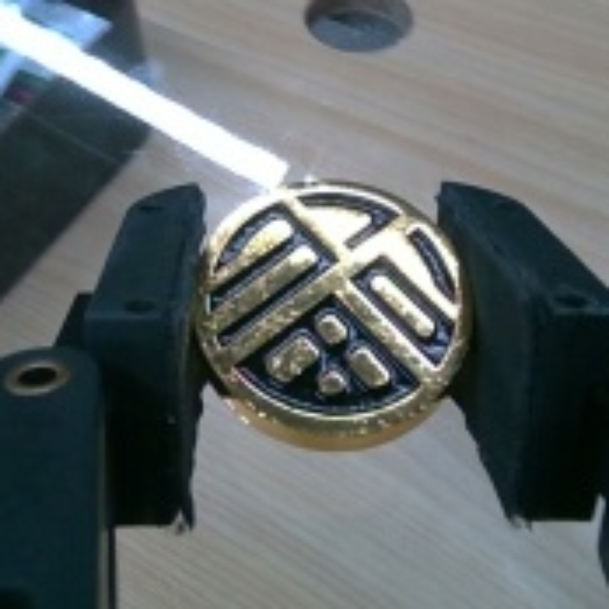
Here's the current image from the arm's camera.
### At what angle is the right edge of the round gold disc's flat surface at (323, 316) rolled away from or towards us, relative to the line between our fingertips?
4 degrees towards us

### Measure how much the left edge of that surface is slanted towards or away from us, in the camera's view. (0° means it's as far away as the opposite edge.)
2 degrees towards us

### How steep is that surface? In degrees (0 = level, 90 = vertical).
5 degrees

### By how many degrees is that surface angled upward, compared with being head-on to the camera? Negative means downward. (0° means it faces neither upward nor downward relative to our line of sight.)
24

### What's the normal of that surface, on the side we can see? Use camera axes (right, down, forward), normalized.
x=0.01, y=-0.42, z=-0.91

